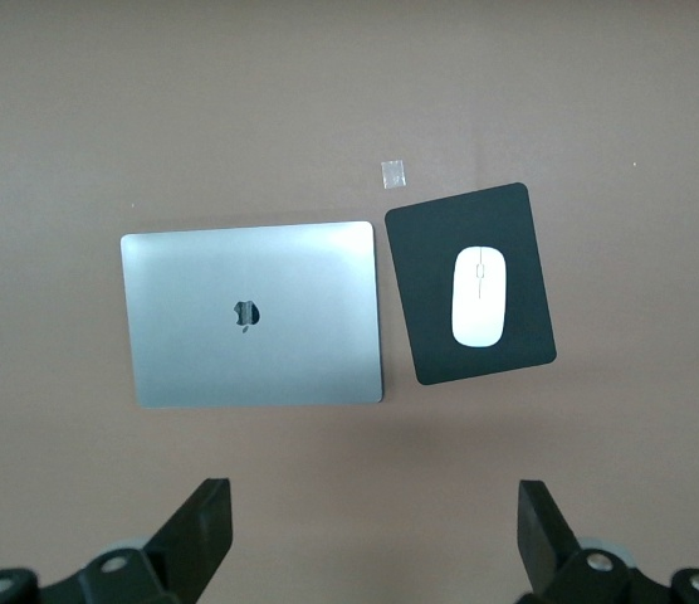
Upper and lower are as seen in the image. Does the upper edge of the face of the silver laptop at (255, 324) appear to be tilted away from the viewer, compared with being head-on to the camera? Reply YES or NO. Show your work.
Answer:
Normal (right, down, forward): (-0.19, 0.11, -0.98)
Result: NO
